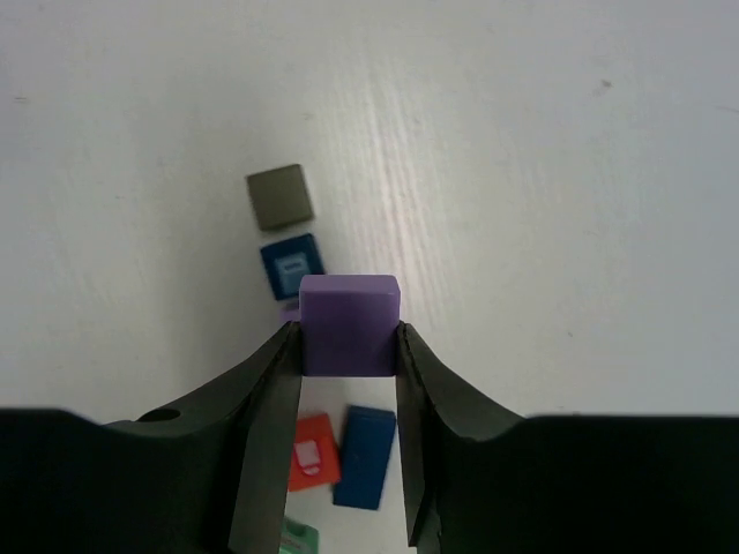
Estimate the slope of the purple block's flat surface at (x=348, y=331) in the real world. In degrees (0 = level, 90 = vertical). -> 9°
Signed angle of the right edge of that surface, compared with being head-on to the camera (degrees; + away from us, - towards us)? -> 1
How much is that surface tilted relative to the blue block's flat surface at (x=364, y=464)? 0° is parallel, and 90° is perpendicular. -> 10°
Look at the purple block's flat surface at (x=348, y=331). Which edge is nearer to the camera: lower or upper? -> Upper
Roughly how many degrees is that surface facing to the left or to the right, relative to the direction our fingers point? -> Right by 4°
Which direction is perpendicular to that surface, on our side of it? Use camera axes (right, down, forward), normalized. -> [0.06, 0.27, -0.96]
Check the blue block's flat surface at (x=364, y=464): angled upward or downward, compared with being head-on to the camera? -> Down
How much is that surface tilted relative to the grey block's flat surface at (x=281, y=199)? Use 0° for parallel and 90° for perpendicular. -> 1°
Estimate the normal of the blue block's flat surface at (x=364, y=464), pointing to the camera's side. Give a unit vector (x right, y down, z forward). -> [0.08, 0.10, -0.99]
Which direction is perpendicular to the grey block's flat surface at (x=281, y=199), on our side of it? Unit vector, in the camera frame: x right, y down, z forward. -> [0.08, 0.11, -0.99]
